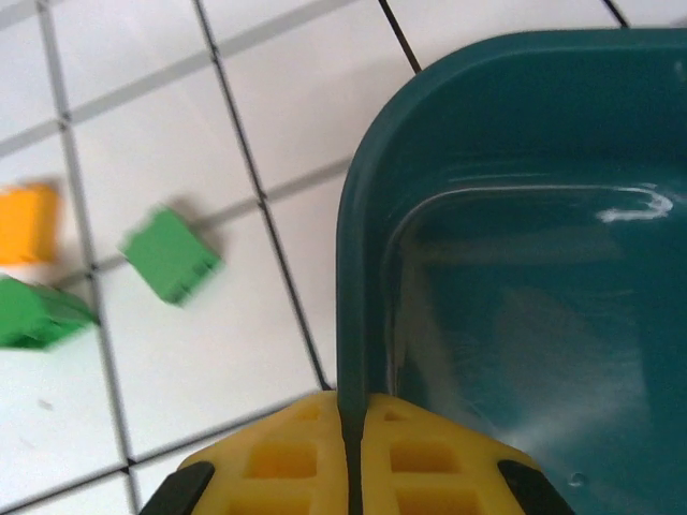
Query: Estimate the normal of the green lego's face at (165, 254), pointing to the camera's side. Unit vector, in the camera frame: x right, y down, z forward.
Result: x=-0.18, y=-0.25, z=-0.95
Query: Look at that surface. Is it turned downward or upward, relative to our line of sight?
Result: upward
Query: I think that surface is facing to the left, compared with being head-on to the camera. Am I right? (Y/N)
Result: Y
